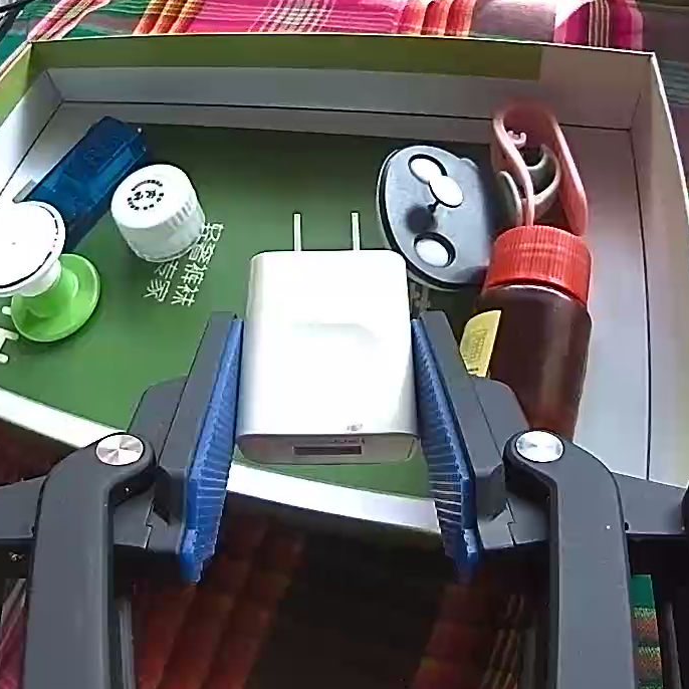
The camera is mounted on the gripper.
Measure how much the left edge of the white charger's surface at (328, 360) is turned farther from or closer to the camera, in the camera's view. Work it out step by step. Normal (right, down, forward): [0.02, -0.42, -0.91]
Result: 0 degrees
